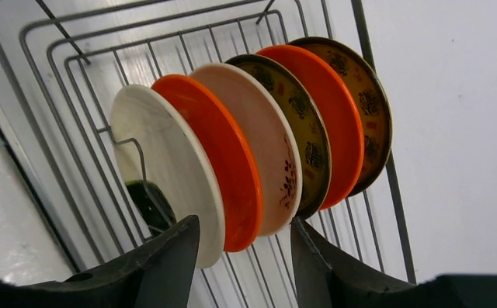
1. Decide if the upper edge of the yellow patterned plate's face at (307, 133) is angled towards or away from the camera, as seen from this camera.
towards
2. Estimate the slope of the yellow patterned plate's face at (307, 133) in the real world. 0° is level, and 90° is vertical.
65°
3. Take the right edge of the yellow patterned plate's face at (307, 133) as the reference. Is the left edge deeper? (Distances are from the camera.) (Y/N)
Y
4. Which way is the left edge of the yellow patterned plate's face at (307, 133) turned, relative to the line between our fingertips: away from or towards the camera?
away
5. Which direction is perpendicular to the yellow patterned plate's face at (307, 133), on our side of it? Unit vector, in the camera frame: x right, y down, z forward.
[-0.67, 0.25, -0.70]
